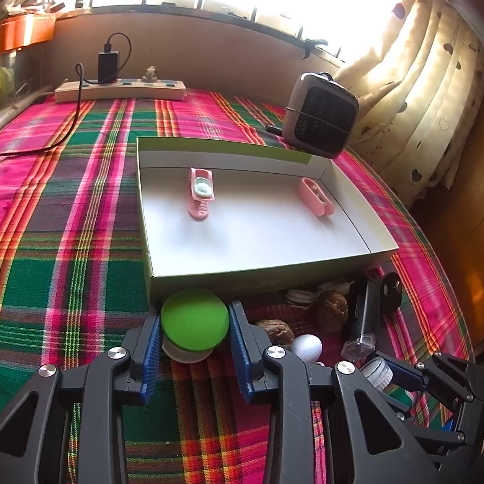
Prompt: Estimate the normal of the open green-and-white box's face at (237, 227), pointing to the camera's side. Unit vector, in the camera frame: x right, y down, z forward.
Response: (0.34, -0.62, -0.71)

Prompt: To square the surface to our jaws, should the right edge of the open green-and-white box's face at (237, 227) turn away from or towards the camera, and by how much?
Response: turn it towards the camera by 10°

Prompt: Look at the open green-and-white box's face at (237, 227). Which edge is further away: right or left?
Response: right

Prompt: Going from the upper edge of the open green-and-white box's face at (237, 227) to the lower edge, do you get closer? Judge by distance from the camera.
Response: yes

